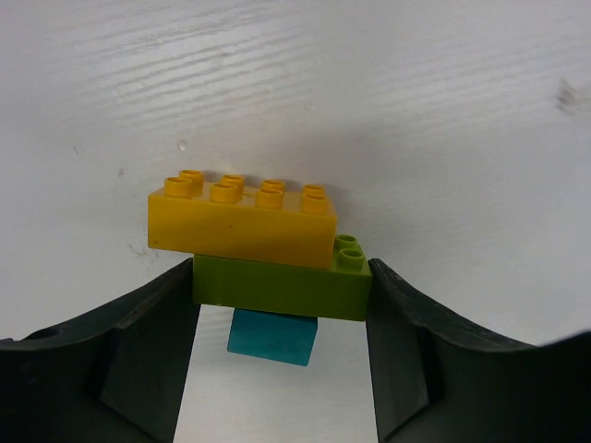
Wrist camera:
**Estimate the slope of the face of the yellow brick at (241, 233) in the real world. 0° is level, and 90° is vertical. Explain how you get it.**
Normal (right, down, forward): [-0.03, 0.28, -0.96]
Up: [0.04, 0.27, -0.96]
Result: 4°

